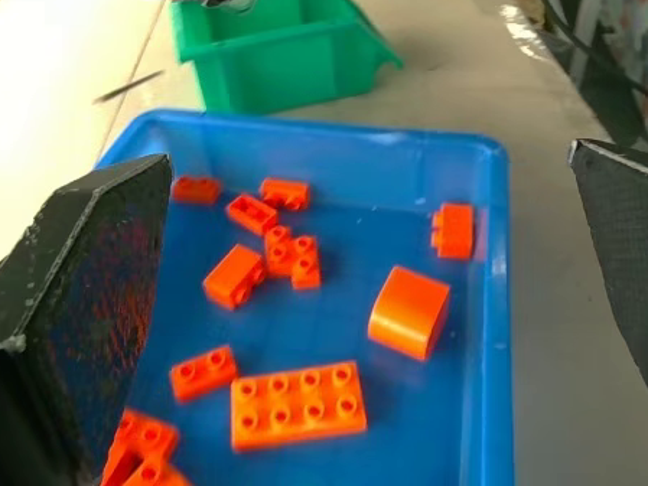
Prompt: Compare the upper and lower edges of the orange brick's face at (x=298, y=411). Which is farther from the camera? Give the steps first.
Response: Normal (right, down, forward): x=-0.06, y=-0.64, z=-0.77
Result: Upper

